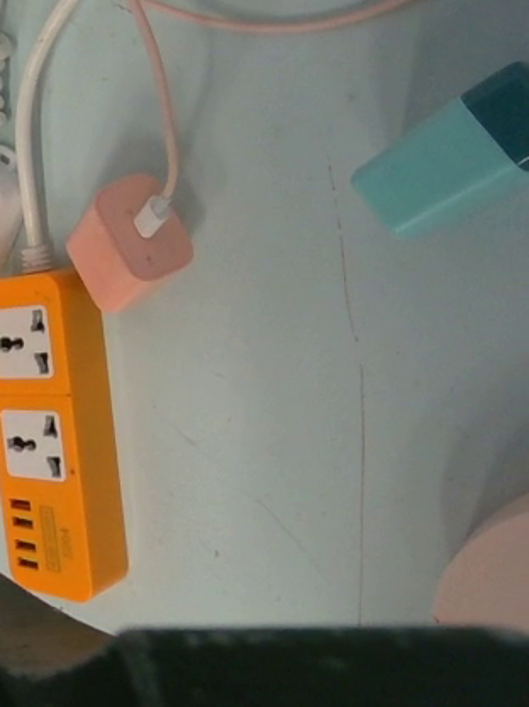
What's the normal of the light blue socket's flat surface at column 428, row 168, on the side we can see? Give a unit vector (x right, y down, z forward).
x=-0.46, y=0.26, z=-0.85
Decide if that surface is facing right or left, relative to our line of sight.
left
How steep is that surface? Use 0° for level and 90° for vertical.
8 degrees
